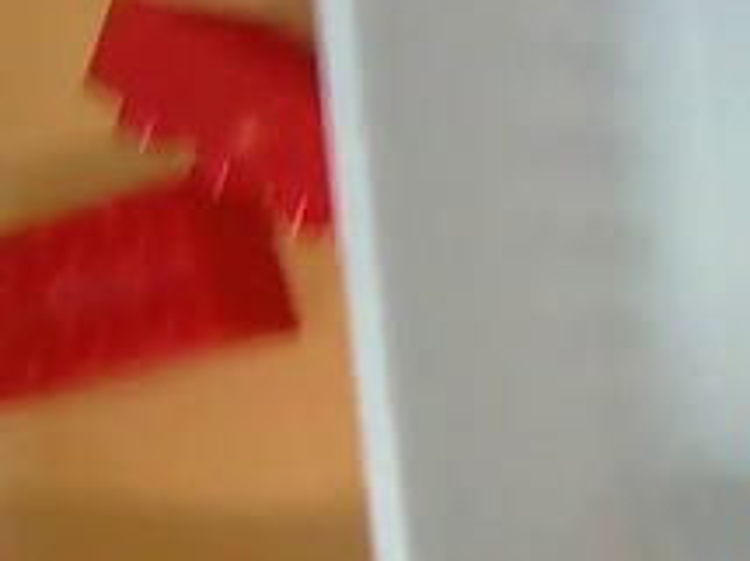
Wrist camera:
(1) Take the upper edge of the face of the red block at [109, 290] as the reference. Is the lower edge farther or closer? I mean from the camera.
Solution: farther
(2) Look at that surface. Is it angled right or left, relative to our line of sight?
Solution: left
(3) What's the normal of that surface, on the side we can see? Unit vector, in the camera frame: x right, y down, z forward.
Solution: x=-0.62, y=0.09, z=-0.78
